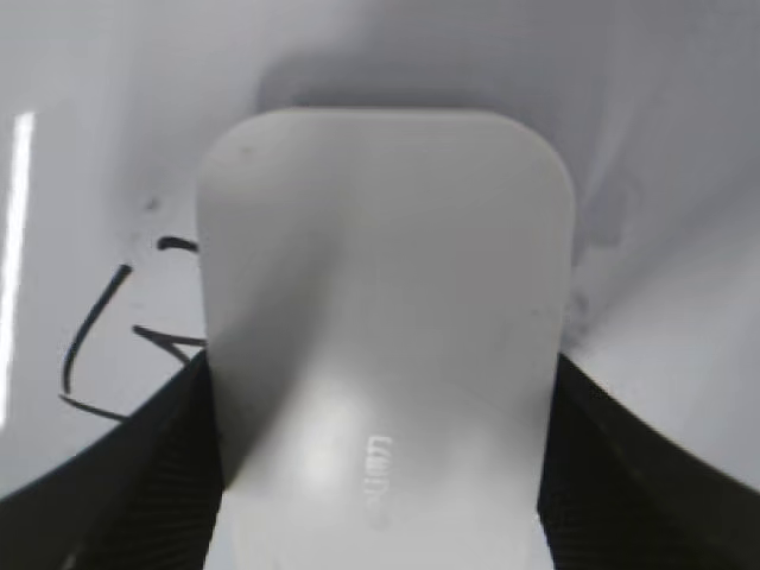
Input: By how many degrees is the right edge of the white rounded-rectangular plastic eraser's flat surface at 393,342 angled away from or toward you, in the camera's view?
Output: toward by 3 degrees
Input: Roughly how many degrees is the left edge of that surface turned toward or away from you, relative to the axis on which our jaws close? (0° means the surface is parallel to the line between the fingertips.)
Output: away by 5 degrees
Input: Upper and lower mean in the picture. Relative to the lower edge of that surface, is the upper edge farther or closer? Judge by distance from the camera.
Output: closer
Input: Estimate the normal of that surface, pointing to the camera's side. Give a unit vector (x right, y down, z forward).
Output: x=-0.06, y=0.29, z=-0.96
